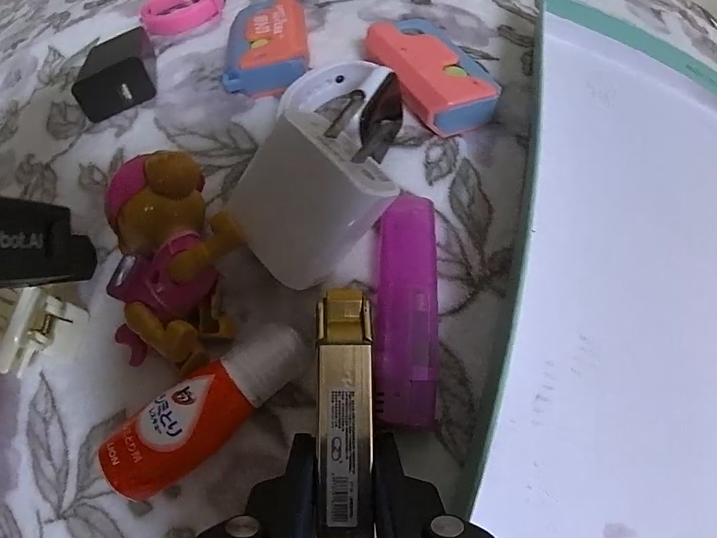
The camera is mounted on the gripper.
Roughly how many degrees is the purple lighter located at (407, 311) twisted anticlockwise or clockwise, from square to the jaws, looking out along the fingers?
3 degrees clockwise
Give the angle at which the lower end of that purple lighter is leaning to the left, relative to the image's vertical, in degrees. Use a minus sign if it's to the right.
0
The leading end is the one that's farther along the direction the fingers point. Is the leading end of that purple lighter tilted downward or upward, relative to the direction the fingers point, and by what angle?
58 degrees up
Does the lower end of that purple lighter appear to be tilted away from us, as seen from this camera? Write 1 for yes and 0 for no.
0
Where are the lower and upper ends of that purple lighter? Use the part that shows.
(405, 428) and (405, 193)
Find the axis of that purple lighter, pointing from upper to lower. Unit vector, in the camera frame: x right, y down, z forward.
[-0.04, 0.89, -0.44]
